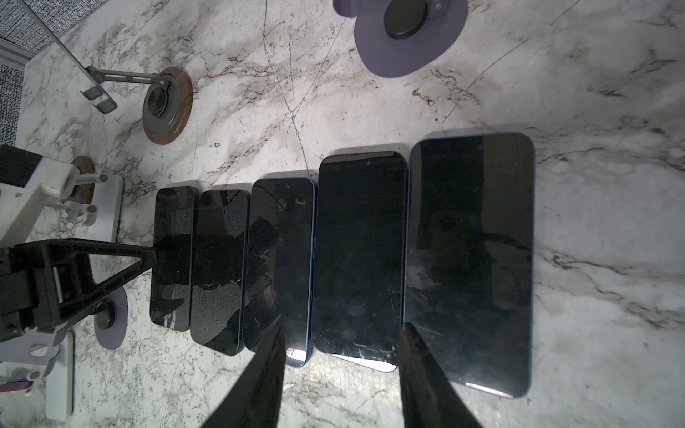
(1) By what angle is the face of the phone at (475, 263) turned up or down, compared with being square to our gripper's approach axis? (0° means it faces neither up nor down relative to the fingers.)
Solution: up by 32 deg
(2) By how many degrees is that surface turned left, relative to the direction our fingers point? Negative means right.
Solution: 29
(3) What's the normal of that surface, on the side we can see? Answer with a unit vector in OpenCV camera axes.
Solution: (-0.37, -0.05, -0.93)
